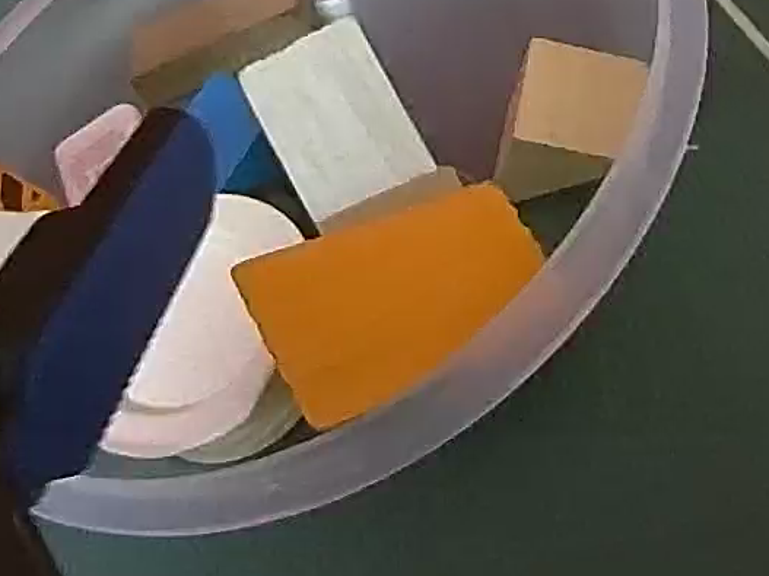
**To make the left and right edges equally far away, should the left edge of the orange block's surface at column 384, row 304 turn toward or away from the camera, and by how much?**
turn it 4° toward the camera

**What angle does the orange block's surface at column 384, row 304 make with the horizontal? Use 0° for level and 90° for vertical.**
21°

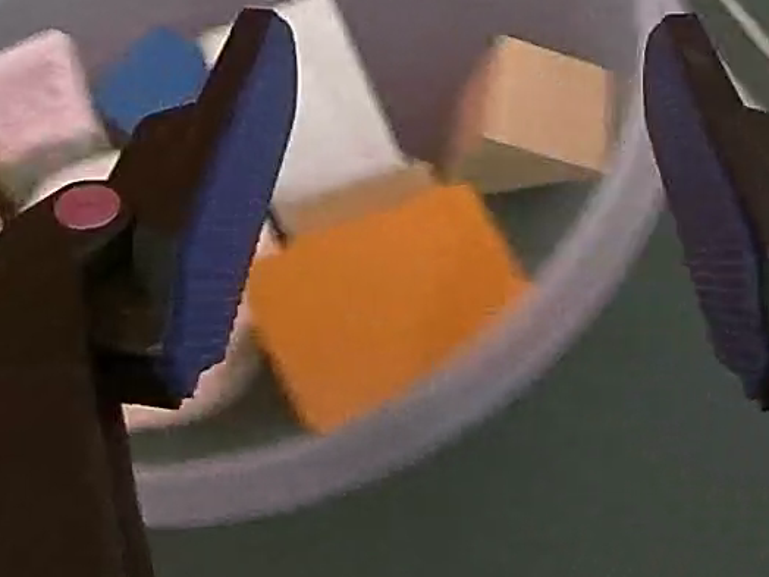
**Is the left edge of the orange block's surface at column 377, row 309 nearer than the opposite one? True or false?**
true

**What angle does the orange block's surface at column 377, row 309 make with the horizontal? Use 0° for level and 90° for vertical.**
21°

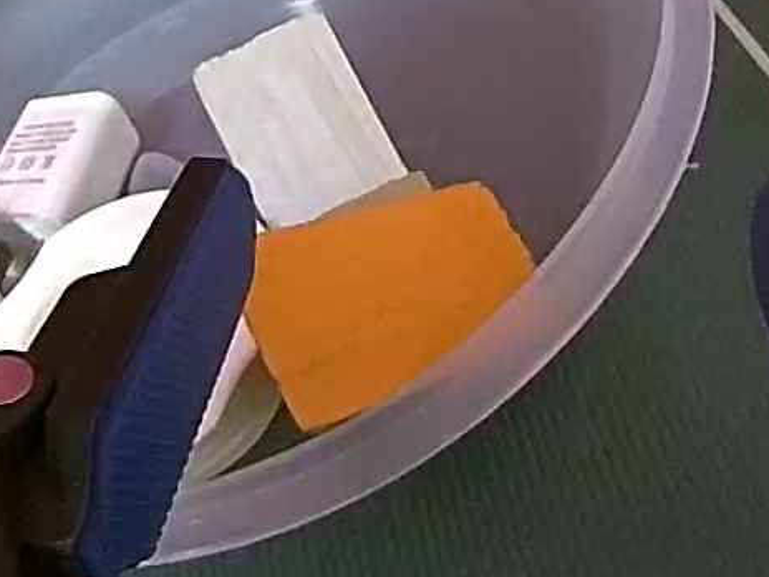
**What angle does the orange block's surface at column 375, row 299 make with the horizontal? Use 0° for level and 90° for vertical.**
16°

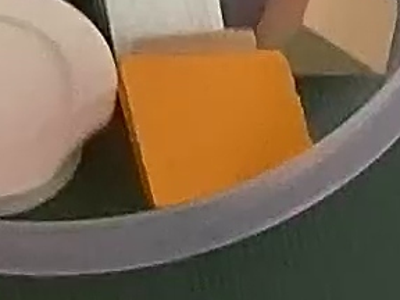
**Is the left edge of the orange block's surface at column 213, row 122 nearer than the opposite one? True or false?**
true

